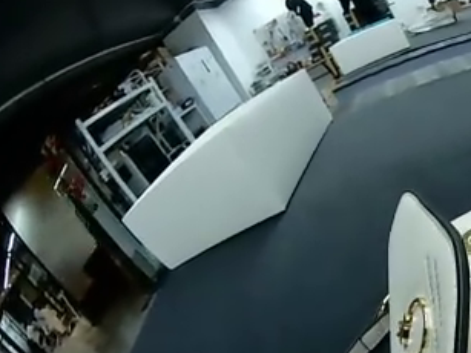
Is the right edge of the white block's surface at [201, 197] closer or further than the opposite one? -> closer
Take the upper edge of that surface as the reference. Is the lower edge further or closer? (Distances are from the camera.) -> further
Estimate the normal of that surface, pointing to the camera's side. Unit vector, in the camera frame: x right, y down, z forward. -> (-0.39, 0.47, -0.79)
